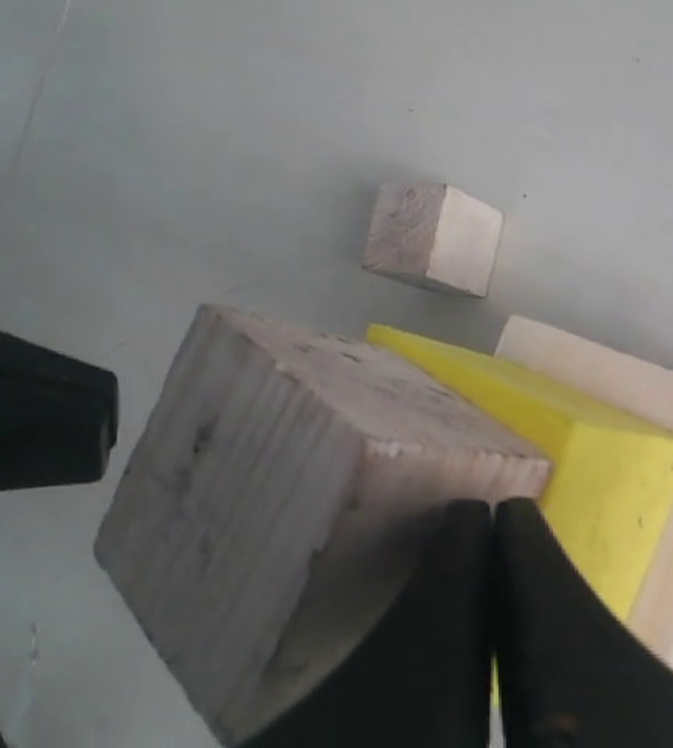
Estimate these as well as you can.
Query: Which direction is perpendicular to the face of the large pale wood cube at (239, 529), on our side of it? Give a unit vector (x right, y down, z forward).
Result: x=-0.71, y=-0.19, z=-0.68
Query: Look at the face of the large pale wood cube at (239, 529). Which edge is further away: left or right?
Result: The left edge
